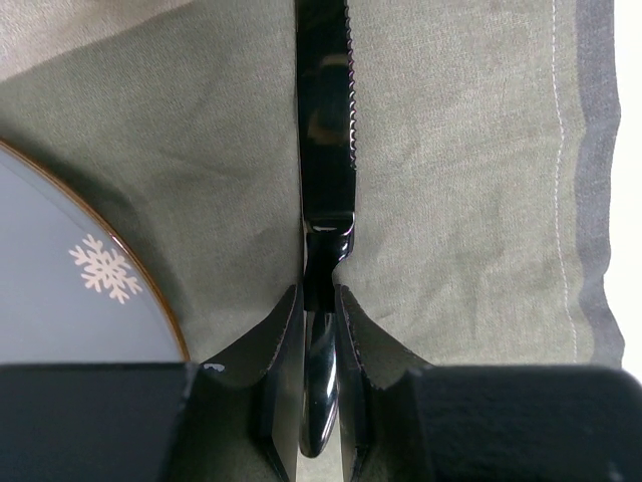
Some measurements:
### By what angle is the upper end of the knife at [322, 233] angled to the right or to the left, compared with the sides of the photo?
1° to the right.

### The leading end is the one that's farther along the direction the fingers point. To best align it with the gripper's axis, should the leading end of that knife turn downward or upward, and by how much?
Turn it 55° downward.

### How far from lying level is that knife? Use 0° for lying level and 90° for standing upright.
4°.

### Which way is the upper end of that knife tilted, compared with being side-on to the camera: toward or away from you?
Toward me.

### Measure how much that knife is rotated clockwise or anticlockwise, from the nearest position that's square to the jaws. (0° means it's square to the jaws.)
1° clockwise.

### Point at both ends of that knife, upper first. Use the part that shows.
[326, 0] and [319, 457]

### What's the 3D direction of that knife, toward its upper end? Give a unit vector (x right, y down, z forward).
[0.01, -0.97, -0.25]

